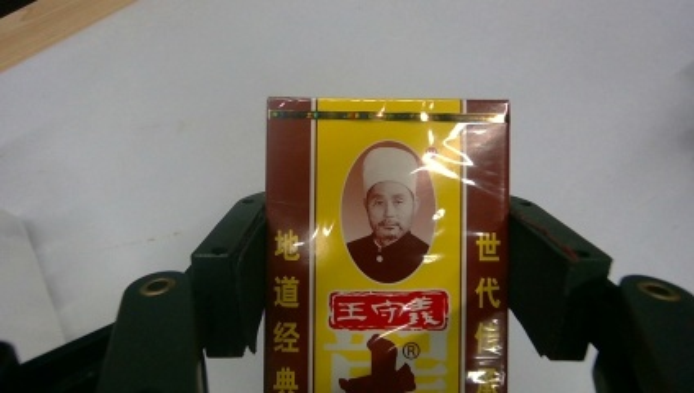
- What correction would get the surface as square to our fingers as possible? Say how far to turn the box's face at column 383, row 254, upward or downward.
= Turn it down by 23°.
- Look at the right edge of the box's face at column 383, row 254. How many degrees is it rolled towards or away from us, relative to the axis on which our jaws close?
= Away by 1°.
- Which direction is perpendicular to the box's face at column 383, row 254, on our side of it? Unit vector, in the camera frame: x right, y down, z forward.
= [0.02, -0.10, -0.99]
